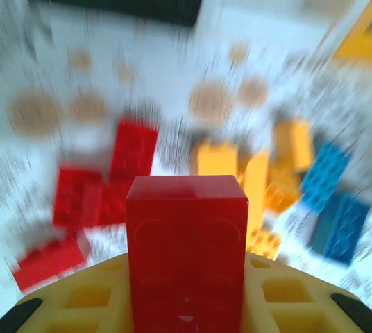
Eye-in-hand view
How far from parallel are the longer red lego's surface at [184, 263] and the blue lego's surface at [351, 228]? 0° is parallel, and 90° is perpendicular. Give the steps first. Normal (right, down, forward): [0.03, 0.19, -0.98]
Other normal: [0.16, 0.01, -0.99]
Result: 13 degrees
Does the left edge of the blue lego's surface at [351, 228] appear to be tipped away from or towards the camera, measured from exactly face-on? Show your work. Normal (right, down, forward): [0.16, 0.01, -0.99]
Result: towards the camera
